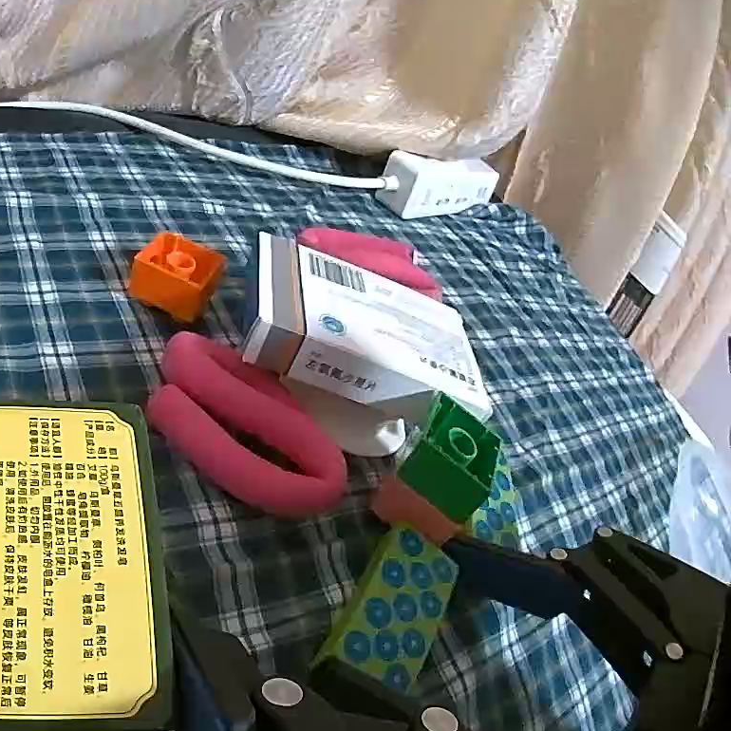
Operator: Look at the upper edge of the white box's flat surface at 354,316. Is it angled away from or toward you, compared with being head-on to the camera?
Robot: Away.
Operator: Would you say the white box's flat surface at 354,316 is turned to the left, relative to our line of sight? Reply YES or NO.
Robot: NO
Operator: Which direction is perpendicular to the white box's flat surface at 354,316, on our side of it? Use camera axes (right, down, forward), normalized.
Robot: [0.46, -0.70, -0.54]
